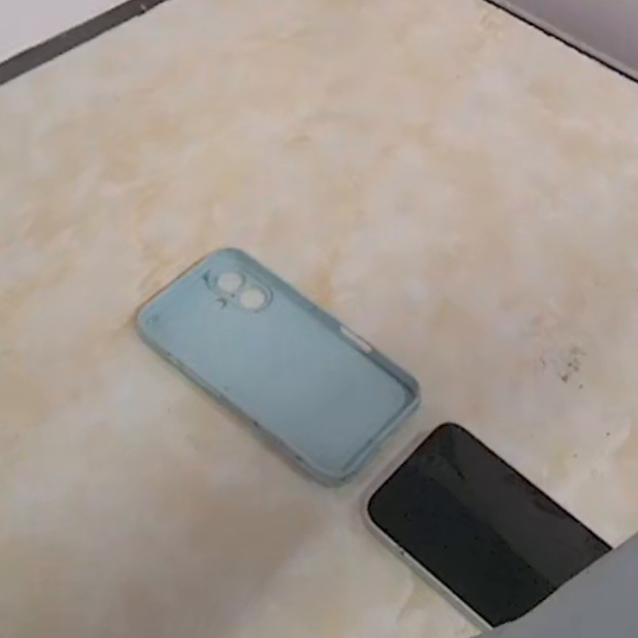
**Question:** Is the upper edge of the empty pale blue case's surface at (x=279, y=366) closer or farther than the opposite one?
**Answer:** farther

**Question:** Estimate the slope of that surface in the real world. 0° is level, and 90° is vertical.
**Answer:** 0°

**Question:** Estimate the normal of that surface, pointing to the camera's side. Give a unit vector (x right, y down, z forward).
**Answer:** (0.02, -0.66, -0.75)

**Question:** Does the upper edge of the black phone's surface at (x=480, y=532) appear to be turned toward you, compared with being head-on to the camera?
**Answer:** no

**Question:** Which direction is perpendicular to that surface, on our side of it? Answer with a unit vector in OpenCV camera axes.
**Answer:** (0.03, -0.64, -0.77)

